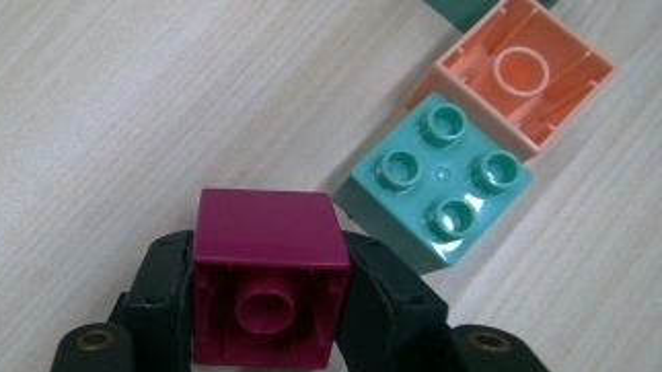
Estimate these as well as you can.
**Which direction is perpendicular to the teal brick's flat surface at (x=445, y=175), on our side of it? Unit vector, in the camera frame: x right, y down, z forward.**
(0.22, -0.29, -0.93)

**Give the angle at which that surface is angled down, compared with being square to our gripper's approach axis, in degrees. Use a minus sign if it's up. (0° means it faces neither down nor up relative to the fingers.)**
-27

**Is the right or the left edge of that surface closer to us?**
left

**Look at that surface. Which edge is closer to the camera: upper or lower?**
lower

